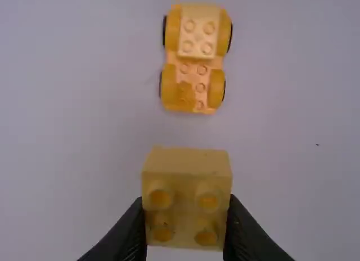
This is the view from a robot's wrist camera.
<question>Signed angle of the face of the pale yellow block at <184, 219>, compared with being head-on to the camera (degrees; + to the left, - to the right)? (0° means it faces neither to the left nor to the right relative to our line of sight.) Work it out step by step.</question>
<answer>Normal (right, down, forward): [-0.09, 0.28, -0.95]
Result: 5</answer>
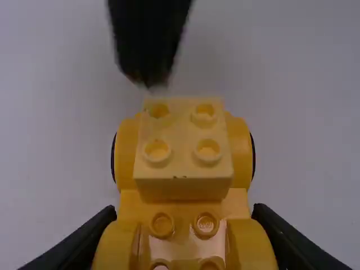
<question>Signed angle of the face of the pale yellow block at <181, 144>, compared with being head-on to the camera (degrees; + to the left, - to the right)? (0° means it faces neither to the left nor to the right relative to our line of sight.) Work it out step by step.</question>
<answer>Normal (right, down, forward): [-0.02, -0.53, -0.85]
Result: 1</answer>
